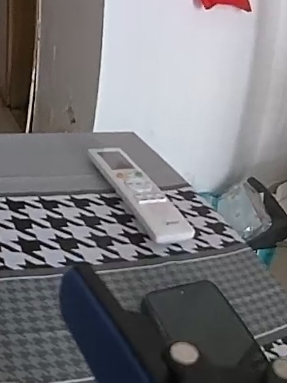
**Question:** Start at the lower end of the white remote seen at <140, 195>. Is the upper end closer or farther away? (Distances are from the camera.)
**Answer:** Farther away

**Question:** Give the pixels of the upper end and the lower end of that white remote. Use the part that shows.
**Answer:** <93, 144> and <183, 248>

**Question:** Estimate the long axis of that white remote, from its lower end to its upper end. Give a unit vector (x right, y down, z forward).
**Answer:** [-0.48, -0.50, 0.72]

